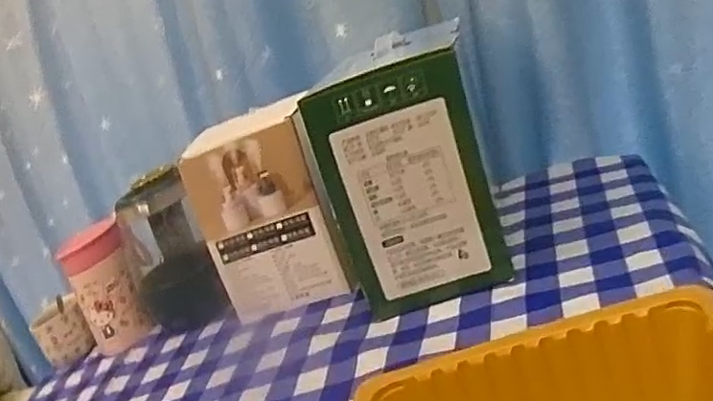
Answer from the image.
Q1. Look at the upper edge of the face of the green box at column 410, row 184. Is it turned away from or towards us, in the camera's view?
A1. Towards.

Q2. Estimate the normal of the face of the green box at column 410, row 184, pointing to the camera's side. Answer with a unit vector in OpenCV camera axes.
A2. (-0.13, 0.33, -0.94)

